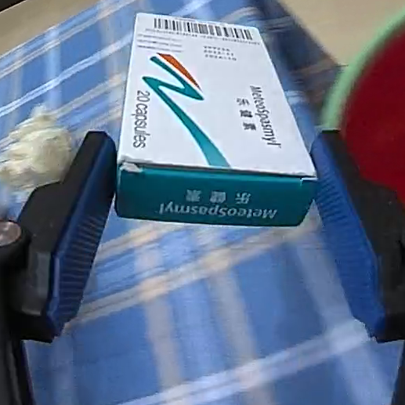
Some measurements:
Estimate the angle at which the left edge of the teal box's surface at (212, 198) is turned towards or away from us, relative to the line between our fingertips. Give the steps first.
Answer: Normal (right, down, forward): [0.06, 0.67, -0.74]
Line between the fingertips: [1.00, 0.00, -0.01]
Result: Towards by 4 deg.
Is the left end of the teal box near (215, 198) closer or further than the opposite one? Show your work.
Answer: Ends: left (116, 189); right (315, 202)
Axis, right to left (right, down, forward): [-0.99, -0.07, -0.13]
Result: Closer.
